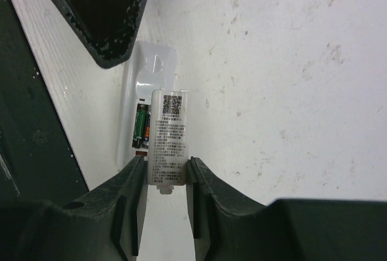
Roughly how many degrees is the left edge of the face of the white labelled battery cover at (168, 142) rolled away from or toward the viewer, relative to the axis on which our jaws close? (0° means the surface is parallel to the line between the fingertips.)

Toward by 8°

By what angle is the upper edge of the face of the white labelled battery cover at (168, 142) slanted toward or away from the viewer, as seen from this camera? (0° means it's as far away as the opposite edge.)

Toward by 4°

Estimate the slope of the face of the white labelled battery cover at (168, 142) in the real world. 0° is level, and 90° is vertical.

13°

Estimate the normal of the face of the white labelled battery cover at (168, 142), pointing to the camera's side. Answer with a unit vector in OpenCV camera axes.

[0.24, 0.03, -0.97]

